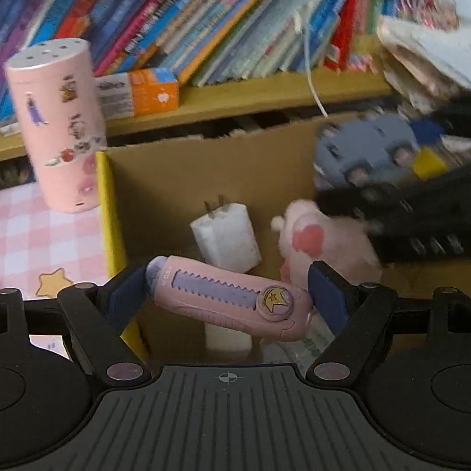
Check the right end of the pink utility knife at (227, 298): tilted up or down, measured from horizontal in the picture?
down
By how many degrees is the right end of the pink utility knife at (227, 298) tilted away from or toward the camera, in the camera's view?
toward by 9°
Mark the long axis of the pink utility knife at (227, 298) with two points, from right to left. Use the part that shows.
(310, 320) and (145, 272)
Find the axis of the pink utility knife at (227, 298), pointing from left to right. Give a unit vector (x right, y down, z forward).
[0.95, 0.25, -0.18]
